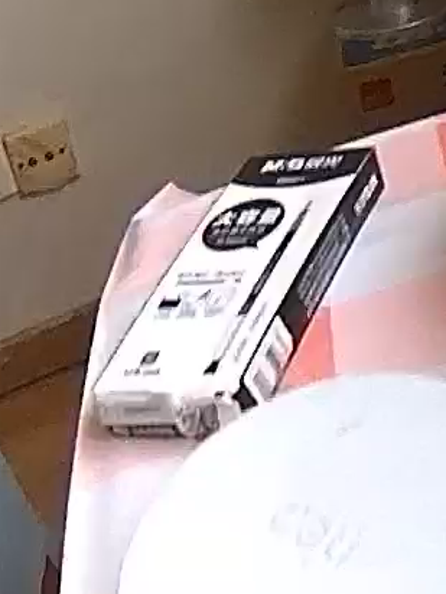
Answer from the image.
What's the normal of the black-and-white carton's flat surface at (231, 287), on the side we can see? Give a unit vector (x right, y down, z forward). [-0.33, -0.78, -0.53]
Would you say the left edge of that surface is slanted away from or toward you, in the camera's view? Away.
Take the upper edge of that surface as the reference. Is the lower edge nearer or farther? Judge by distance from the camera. Nearer.
